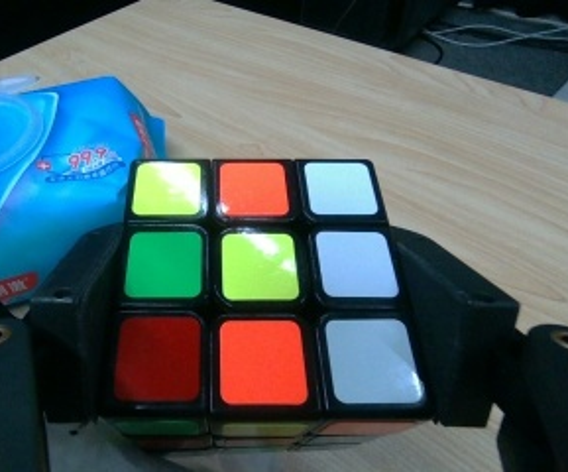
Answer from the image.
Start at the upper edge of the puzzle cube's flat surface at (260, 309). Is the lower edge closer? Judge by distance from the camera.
yes
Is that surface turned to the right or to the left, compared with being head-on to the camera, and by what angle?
right by 5°
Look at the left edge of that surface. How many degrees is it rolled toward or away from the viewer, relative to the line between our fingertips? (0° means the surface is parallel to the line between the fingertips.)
away by 2°
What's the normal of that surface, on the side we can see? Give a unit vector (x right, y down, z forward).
[0.12, -0.53, -0.84]
